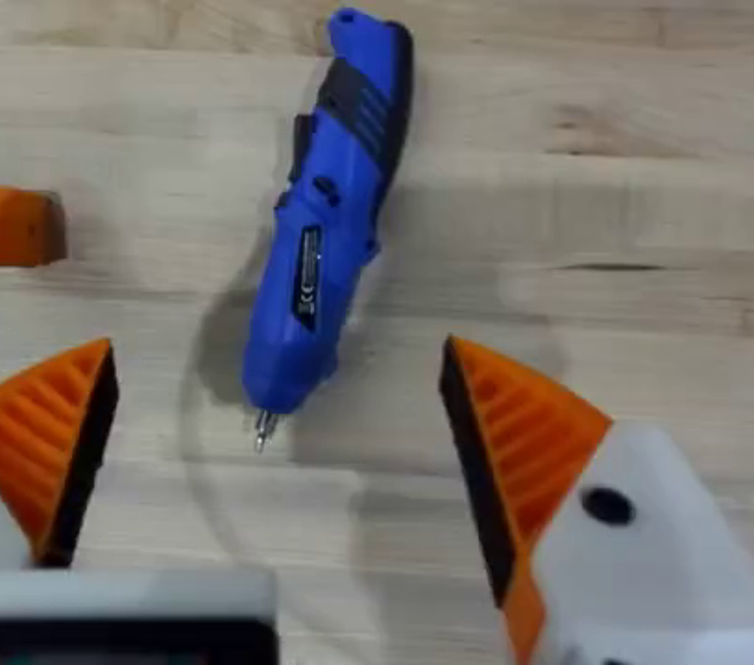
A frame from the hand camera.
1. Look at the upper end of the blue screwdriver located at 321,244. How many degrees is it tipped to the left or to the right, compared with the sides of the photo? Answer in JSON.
{"direction": "right", "degrees": 17}
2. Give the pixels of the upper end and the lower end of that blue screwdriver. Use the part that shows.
391,20 and 256,450
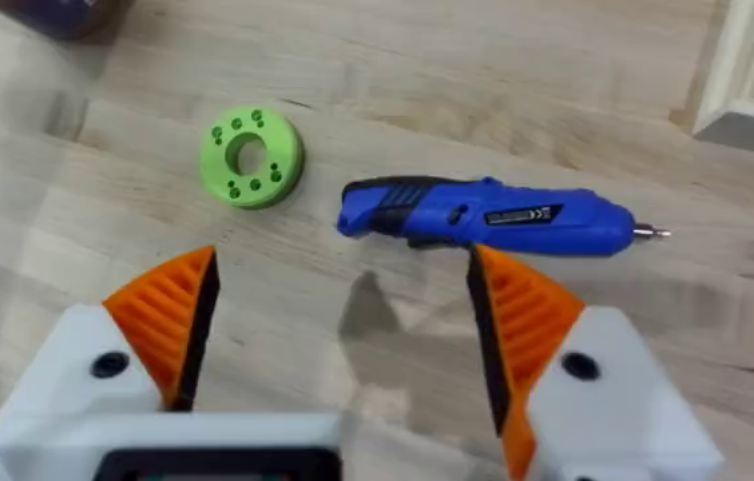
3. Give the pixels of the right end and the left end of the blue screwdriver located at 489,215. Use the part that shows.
670,235 and 339,199
